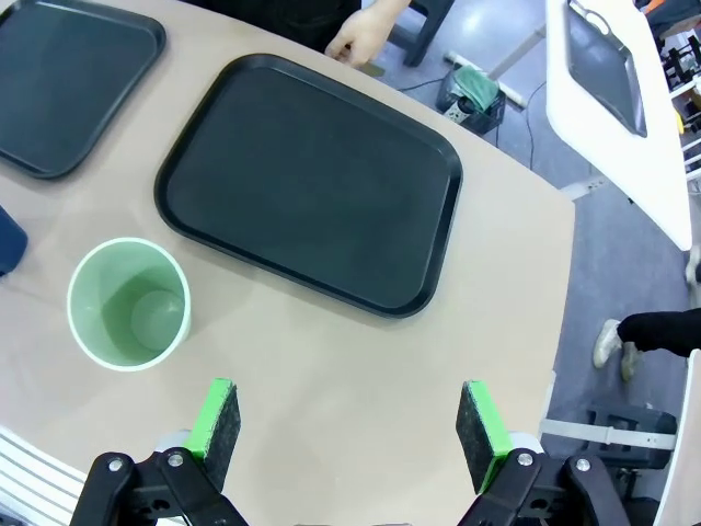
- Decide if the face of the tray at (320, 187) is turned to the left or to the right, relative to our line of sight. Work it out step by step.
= Normal (right, down, forward): (0.31, -0.20, -0.93)
Result: right
